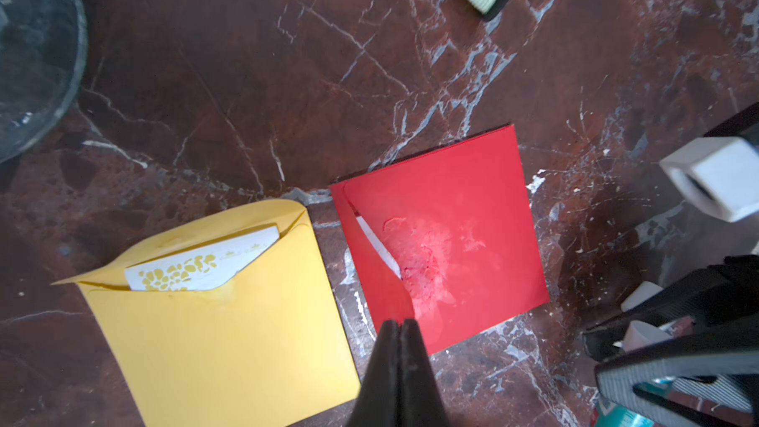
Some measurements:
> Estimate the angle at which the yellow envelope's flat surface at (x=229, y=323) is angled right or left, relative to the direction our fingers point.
right by 11 deg
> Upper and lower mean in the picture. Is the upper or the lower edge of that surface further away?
lower
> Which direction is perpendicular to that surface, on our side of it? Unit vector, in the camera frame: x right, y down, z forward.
x=0.11, y=0.27, z=-0.96
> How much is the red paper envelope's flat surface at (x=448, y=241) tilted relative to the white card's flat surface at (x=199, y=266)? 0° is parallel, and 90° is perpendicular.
3 deg
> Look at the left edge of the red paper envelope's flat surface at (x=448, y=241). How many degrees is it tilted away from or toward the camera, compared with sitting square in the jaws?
toward by 10 deg
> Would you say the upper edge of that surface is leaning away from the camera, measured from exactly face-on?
no
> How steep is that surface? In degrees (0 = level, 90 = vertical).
0 deg
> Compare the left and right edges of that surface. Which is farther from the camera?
right
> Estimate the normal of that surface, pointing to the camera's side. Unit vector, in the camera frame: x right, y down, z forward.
x=0.11, y=0.23, z=-0.97
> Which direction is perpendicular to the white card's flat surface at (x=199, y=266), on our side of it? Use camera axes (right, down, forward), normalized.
x=0.11, y=0.28, z=-0.95
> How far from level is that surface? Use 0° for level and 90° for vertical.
3 deg
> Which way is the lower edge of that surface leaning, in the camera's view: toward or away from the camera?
away
